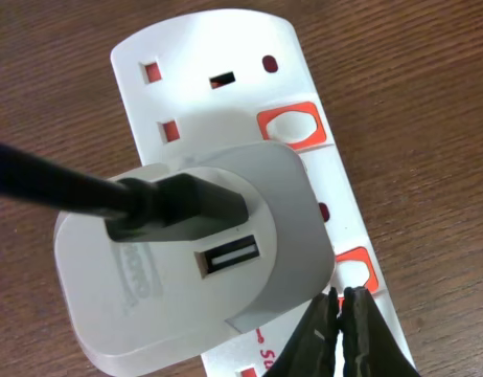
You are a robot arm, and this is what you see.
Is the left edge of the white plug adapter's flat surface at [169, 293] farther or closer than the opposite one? Farther
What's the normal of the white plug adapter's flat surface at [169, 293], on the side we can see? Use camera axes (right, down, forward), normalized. x=-0.28, y=-0.09, z=-0.95
